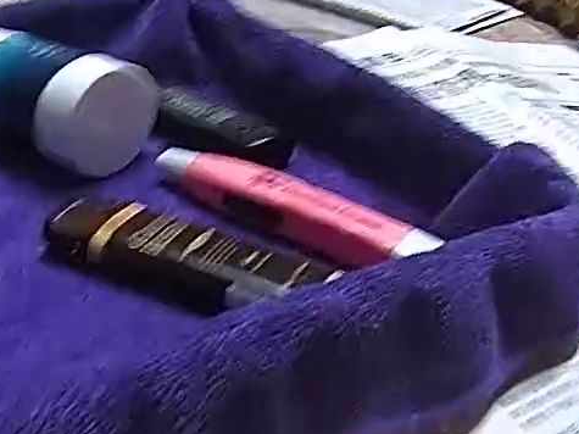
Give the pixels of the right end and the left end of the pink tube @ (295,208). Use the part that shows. (430,267) and (157,157)
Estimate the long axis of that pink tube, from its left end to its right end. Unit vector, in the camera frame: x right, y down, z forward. x=0.87, y=0.35, z=-0.34
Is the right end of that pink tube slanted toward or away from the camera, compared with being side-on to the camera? toward
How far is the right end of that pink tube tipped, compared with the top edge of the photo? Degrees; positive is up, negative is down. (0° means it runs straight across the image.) -22
